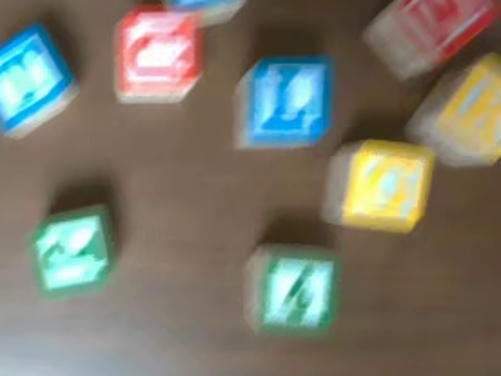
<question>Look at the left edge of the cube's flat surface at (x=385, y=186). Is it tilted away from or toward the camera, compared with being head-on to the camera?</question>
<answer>toward</answer>
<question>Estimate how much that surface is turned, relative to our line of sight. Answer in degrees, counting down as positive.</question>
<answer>3</answer>
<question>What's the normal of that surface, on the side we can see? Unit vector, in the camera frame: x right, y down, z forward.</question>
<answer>x=0.14, y=0.04, z=-0.99</answer>
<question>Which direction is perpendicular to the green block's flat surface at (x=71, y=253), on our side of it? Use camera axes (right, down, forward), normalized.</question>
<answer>x=0.19, y=0.00, z=-0.98</answer>
